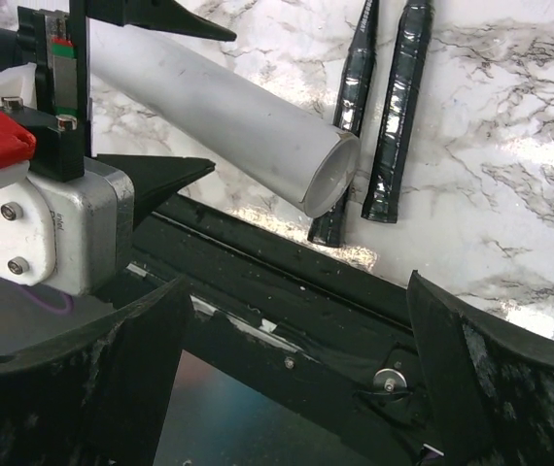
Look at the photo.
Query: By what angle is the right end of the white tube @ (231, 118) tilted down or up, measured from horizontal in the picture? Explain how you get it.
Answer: Ends: right (346, 187); left (87, 31)
Result: Down by 31 degrees.
